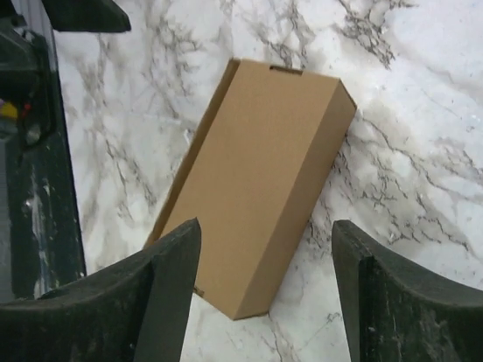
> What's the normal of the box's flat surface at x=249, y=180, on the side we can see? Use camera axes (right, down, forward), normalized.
[-0.53, -0.23, -0.82]
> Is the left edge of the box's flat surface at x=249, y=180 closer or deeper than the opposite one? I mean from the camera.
Deeper.
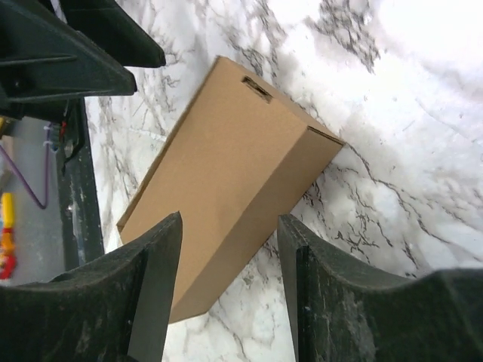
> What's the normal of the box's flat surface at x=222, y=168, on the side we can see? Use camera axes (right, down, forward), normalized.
[-0.65, -0.09, -0.76]
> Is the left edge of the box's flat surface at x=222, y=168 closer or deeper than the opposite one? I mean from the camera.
Deeper.
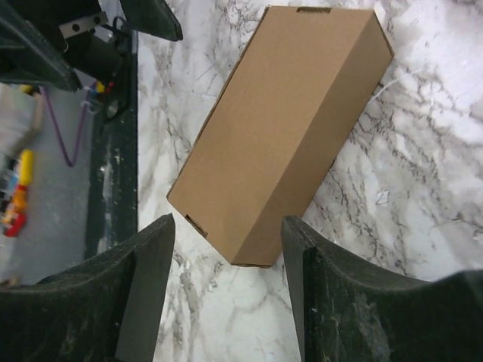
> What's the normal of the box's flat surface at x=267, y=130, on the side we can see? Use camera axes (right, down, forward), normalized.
[-0.62, -0.25, -0.75]
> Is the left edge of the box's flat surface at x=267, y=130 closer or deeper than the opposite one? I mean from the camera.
Deeper.
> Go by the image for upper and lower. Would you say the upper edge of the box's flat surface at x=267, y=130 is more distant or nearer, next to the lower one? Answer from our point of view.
More distant.
